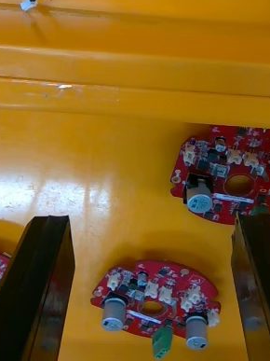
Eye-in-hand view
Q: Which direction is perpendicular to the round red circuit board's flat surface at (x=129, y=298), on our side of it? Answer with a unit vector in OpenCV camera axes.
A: x=-0.11, y=0.70, z=-0.70
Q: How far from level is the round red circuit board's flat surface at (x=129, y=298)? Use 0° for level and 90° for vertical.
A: 11 degrees.
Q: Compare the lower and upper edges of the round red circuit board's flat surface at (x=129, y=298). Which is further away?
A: The lower edge.
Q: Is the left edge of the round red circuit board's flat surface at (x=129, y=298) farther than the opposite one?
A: Yes.
